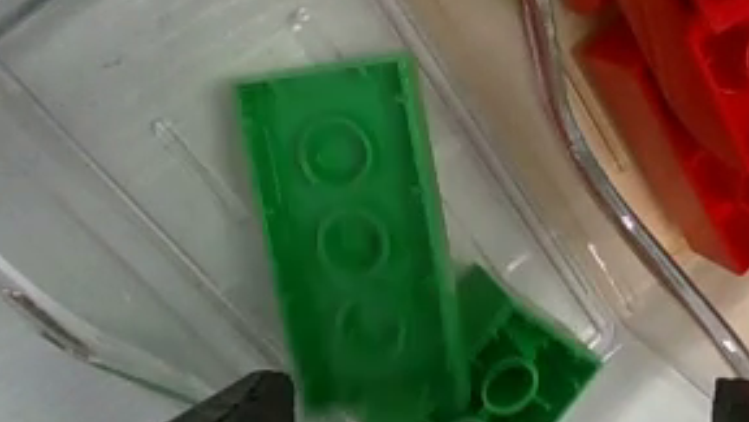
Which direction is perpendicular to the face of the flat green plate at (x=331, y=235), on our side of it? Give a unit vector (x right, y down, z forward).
x=-0.03, y=0.16, z=-0.99

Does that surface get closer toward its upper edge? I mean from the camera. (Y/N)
Y

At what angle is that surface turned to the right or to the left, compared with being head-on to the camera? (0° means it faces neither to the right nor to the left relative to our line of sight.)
4° to the left

